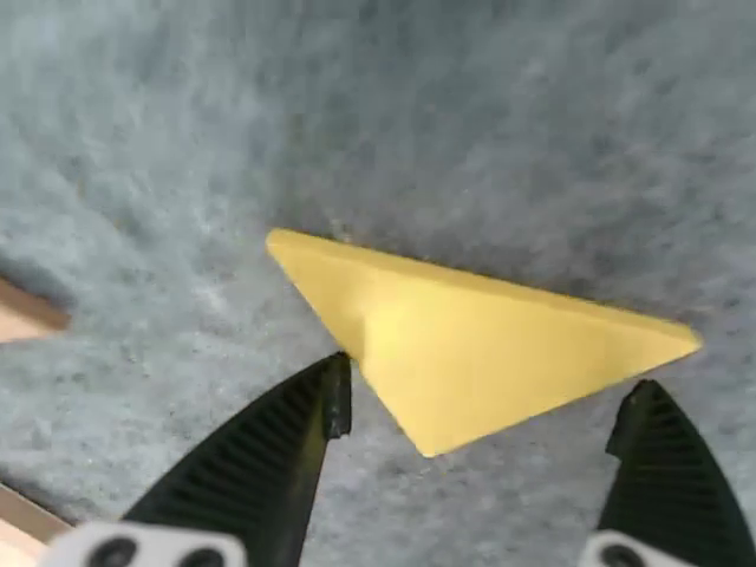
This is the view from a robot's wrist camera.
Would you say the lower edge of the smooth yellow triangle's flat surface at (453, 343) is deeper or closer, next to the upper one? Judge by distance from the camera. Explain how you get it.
Normal (right, down, forward): [-0.13, 0.49, -0.86]
Result: Deeper.
